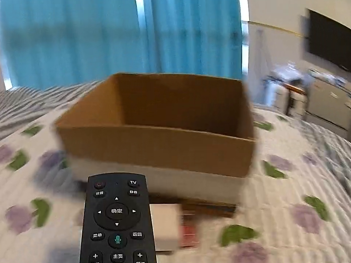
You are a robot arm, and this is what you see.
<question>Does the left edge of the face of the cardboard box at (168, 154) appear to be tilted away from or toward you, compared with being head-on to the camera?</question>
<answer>Away</answer>
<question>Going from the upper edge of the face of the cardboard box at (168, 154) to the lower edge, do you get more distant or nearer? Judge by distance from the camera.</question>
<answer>More distant</answer>
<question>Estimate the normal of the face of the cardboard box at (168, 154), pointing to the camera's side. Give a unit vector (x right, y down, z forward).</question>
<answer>x=-0.15, y=0.50, z=-0.86</answer>
